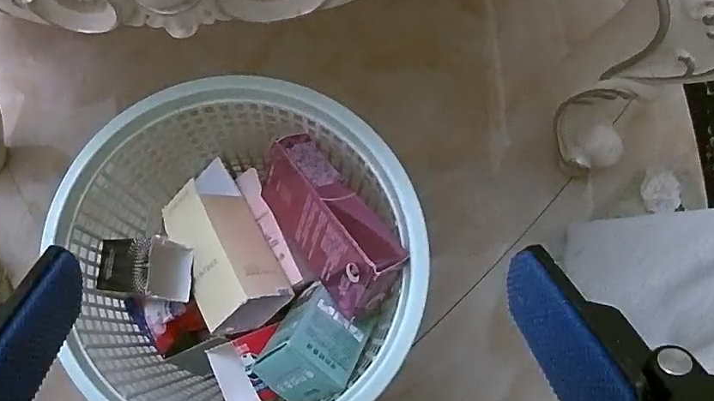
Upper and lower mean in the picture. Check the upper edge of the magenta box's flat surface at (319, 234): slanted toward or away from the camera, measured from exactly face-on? toward
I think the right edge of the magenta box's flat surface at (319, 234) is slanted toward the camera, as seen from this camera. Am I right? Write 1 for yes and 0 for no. 1
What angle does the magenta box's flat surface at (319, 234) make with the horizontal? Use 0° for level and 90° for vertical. 57°
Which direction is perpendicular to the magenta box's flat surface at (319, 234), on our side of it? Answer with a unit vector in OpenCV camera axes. (-0.75, 0.22, -0.62)
